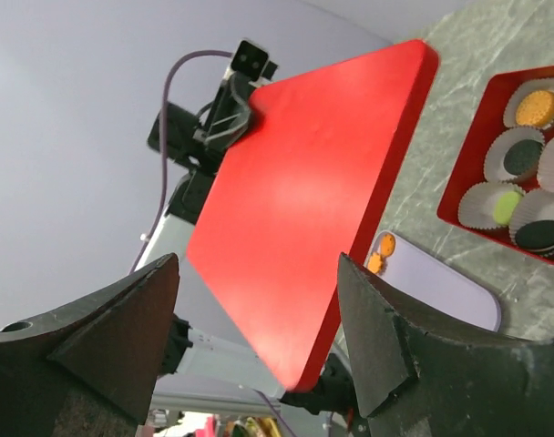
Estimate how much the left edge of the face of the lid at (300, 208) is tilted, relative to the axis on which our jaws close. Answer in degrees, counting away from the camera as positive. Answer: 57
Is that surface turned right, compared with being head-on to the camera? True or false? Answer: False
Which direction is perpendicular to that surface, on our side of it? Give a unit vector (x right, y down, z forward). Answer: (-0.83, -0.30, -0.47)
